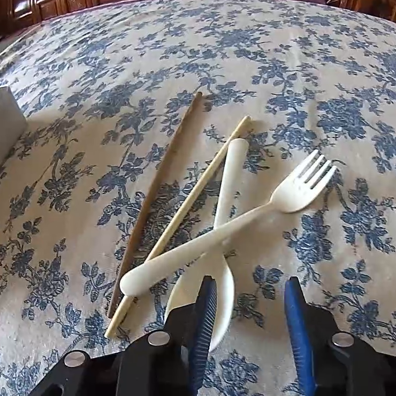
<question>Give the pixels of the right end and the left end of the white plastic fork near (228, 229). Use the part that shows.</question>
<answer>(336, 168) and (121, 289)</answer>
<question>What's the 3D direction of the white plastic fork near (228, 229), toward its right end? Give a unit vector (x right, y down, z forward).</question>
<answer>[0.86, -0.42, 0.29]</answer>
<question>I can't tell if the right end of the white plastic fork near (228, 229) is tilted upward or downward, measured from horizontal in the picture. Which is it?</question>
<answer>Up</answer>
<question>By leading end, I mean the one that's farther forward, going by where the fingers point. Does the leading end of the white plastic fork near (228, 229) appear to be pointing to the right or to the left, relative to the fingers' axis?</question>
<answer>Right</answer>
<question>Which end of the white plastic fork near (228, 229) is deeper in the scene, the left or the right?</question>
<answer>Right</answer>
